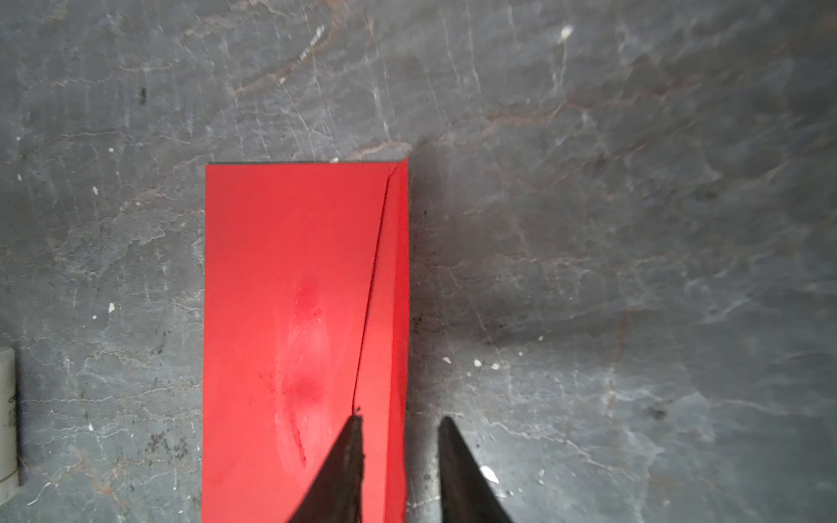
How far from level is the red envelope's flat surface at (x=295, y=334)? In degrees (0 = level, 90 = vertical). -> 1°
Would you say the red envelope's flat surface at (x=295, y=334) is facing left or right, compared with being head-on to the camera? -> Left
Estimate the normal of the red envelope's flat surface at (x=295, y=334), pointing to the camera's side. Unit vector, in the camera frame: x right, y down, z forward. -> [-0.20, 0.02, -0.98]
